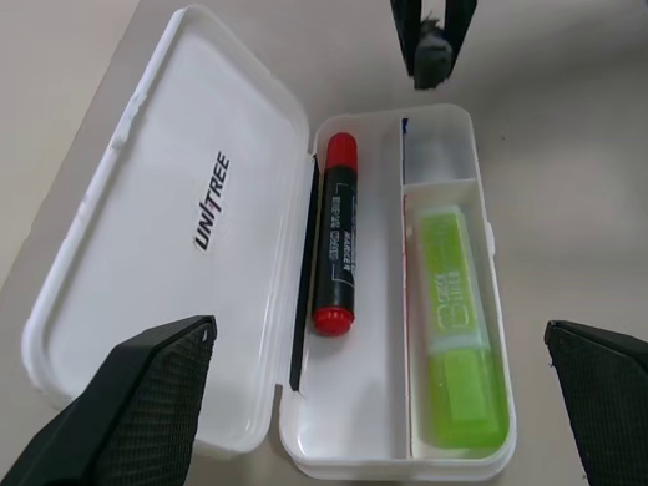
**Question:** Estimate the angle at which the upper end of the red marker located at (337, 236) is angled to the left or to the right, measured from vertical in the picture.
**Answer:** 3 degrees to the right

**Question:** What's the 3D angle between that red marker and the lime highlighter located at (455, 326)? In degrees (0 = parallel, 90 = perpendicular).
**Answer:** 3 degrees

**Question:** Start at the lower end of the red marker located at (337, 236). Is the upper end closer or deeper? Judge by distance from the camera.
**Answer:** deeper

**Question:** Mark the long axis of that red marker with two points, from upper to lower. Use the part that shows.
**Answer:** (342, 132) and (333, 336)

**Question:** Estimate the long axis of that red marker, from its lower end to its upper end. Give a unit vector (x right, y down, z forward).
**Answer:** [0.05, -0.77, 0.64]

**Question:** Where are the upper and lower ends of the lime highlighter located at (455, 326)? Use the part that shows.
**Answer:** (435, 208) and (474, 450)

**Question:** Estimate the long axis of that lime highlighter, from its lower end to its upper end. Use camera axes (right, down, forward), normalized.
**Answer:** [0.02, -0.75, 0.67]

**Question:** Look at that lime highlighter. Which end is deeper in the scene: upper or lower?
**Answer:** the upper end

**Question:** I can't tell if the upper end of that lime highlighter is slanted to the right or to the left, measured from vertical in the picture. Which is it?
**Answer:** to the left

